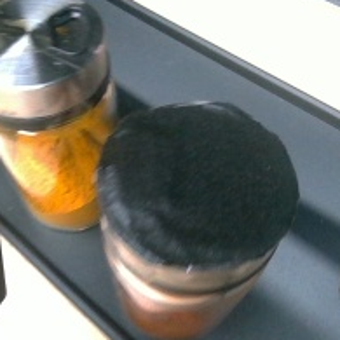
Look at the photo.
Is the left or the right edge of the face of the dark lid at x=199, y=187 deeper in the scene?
The right edge

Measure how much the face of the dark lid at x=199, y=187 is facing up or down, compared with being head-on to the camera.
32° up

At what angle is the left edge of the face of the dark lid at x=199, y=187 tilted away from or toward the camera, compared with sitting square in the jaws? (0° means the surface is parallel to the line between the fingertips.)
0°

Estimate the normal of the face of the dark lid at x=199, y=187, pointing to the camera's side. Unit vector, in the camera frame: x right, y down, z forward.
(0.08, -0.56, -0.82)

